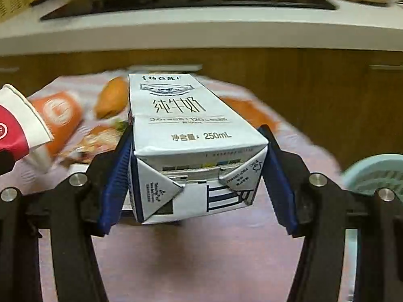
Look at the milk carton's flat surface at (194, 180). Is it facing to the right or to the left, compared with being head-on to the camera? To the right.
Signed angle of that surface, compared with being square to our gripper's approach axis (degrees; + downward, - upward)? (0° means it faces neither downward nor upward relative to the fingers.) -6
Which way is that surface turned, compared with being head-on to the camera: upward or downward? Downward.
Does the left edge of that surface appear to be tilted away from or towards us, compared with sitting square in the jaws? Towards us.
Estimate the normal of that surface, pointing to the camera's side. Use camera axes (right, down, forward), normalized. [0.26, 0.45, -0.86]
